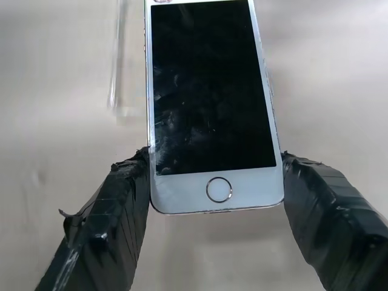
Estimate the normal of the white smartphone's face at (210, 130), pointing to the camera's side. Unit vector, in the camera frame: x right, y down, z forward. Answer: x=0.00, y=-0.26, z=-0.96
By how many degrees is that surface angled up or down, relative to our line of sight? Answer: up by 19 degrees
